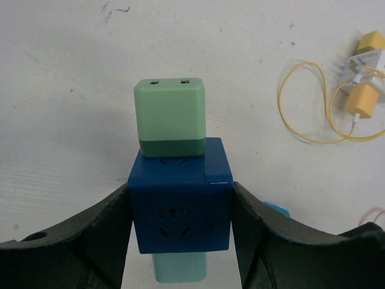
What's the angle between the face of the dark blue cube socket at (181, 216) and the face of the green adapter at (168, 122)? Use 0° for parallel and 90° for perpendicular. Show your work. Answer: Normal (right, down, forward): (0.04, 0.34, -0.94)
Other normal: (0.06, 0.39, -0.92)
Result: 3°
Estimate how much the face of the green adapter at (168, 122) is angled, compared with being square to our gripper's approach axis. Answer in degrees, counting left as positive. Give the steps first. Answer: Normal (right, down, forward): (0.06, 0.39, -0.92)
Fingers: (0.00, -0.74, 0.67)
Result: -4
